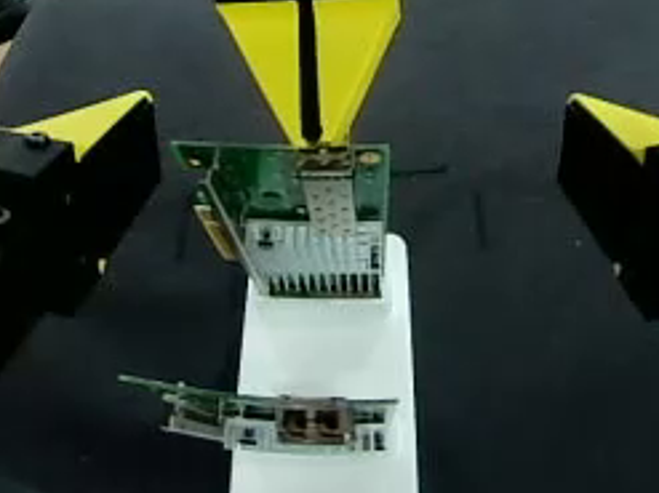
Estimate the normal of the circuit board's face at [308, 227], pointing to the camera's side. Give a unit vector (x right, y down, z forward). (-0.04, 0.91, -0.41)
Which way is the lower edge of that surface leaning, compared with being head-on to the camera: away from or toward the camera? away from the camera
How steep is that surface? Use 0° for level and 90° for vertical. 88 degrees
